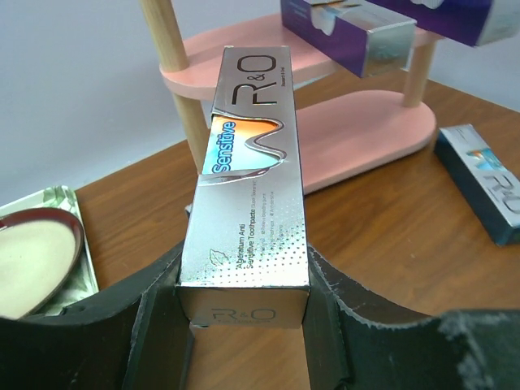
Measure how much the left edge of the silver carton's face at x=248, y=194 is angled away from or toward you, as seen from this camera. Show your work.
Normal (right, down, forward): [-0.04, -0.67, -0.74]
Result: away by 5°

